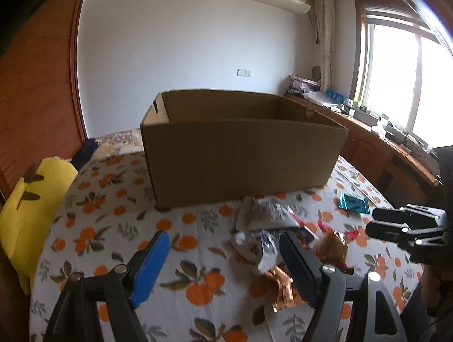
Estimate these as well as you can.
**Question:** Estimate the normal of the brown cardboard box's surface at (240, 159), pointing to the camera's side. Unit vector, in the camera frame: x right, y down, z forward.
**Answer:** x=0.27, y=0.59, z=-0.76

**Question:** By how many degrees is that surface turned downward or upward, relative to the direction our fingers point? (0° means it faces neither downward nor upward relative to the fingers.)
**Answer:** 28° downward

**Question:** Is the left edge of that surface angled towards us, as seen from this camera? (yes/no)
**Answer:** yes

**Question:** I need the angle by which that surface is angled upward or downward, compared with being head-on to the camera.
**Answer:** 35° downward

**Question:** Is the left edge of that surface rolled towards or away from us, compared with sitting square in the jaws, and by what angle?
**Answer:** 15° towards us

